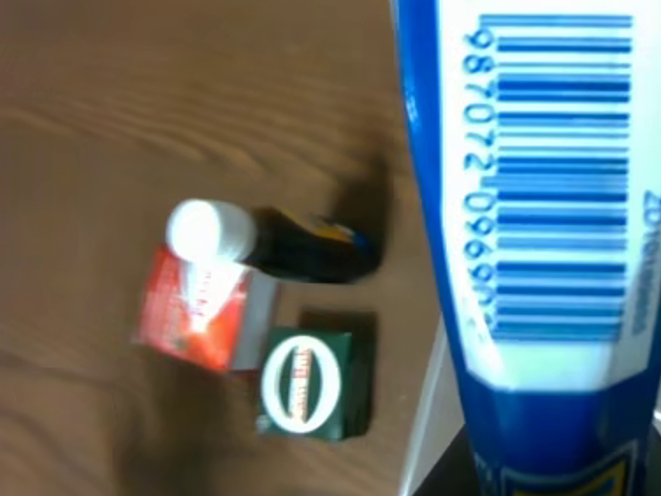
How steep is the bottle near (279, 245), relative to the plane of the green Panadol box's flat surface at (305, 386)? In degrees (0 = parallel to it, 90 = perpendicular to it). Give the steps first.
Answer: Ends: left (169, 220); right (375, 267)
Axis, right to left (right, down, forward): [-0.76, -0.20, -0.61]
Other normal: [-0.66, -0.14, -0.74]
Result: 80 deg.
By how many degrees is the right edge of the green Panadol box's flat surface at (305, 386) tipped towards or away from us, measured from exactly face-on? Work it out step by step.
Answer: Normal (right, down, forward): [-0.66, -0.14, -0.74]
Result: 43 deg towards.
